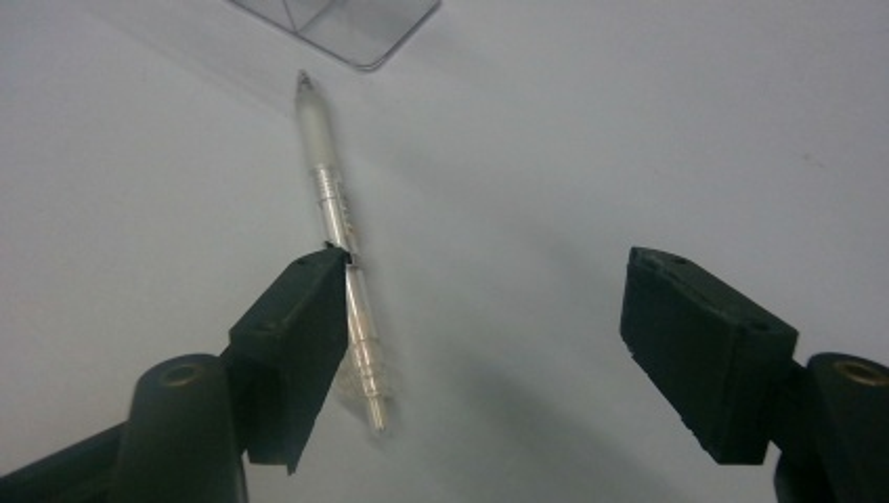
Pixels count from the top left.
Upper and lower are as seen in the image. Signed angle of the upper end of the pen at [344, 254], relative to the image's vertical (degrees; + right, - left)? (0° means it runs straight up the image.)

-12

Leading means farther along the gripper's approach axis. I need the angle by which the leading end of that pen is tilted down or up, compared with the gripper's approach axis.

up by 48°

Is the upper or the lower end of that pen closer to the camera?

lower

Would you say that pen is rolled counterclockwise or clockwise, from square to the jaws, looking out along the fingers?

counterclockwise

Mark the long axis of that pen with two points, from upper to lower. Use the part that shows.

[304, 71] and [383, 431]

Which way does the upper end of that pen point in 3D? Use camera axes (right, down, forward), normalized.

[-0.28, -0.87, 0.39]

